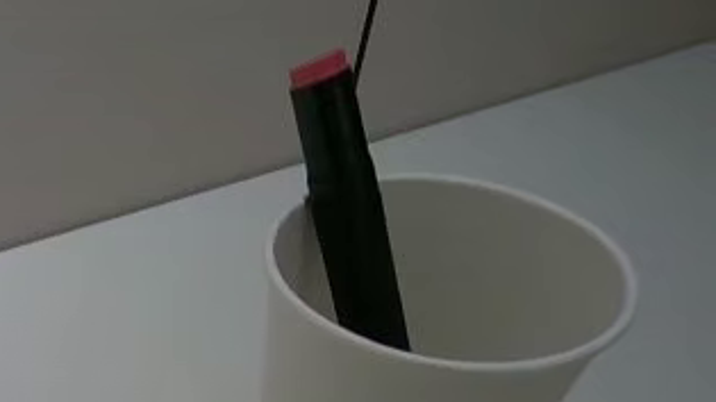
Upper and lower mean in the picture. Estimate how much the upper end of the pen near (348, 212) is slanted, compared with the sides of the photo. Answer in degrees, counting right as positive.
-13
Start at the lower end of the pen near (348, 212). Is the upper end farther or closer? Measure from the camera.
Closer.
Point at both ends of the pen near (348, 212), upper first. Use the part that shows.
(313, 59) and (380, 355)
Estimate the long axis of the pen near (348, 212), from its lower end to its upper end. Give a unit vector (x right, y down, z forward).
(-0.26, -0.94, -0.21)
